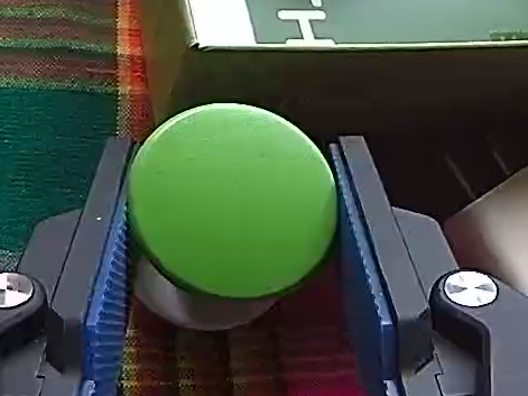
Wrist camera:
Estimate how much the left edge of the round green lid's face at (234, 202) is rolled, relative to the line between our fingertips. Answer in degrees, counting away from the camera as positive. -8
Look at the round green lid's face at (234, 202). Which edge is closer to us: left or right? The left edge
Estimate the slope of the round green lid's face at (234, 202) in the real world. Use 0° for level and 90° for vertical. 6°
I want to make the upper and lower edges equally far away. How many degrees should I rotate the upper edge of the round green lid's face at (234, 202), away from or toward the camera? Turn it toward the camera by 17°
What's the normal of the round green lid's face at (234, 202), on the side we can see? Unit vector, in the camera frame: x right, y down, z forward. (0.20, -0.29, -0.94)
